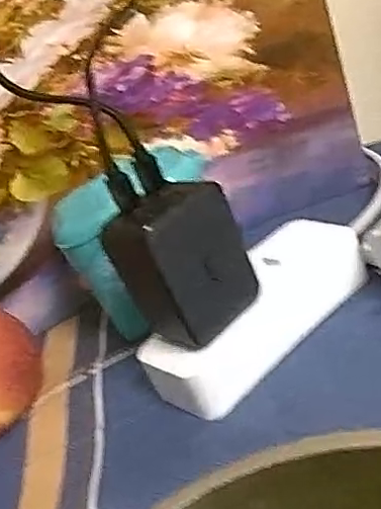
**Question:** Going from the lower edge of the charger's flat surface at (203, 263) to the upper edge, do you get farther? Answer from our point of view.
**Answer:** no

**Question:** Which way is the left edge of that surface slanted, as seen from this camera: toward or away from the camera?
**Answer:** toward

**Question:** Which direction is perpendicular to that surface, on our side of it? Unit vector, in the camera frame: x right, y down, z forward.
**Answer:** (0.59, 0.12, -0.80)

